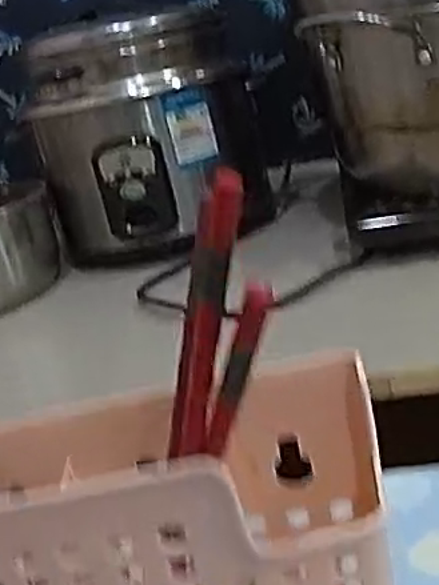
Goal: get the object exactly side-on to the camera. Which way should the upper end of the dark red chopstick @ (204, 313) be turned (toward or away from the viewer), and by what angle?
Turn it 28° away from the viewer

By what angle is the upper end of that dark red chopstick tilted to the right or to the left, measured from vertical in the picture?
8° to the right

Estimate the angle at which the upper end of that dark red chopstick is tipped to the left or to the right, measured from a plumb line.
21° to the right

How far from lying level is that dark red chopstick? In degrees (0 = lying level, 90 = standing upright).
67°

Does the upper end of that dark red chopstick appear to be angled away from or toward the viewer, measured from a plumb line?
Toward the viewer

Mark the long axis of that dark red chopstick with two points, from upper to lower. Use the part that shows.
(226, 167) and (182, 461)

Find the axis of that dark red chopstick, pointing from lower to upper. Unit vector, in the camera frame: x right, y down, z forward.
x=0.14, y=-0.89, z=-0.43

